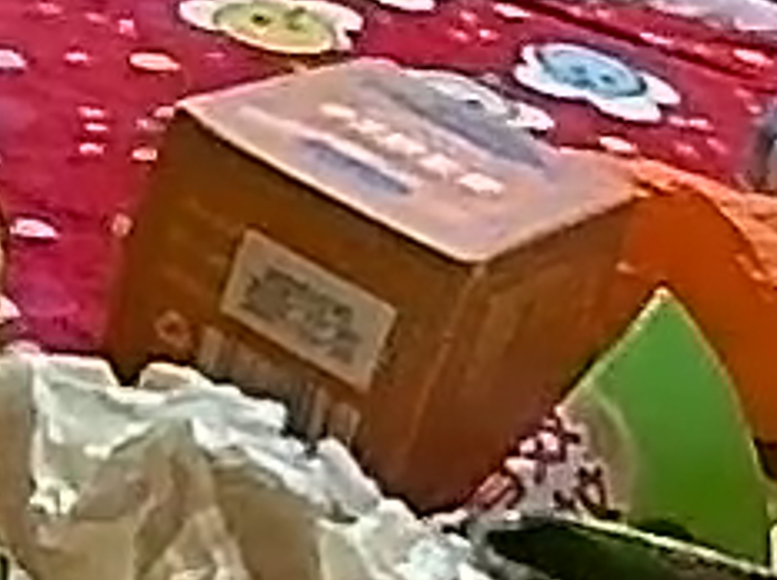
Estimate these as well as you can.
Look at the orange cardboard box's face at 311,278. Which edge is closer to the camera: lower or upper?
Upper.
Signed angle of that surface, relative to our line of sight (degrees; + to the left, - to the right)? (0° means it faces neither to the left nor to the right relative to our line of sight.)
29
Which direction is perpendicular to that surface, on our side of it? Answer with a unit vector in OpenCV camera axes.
x=-0.45, y=0.14, z=-0.88
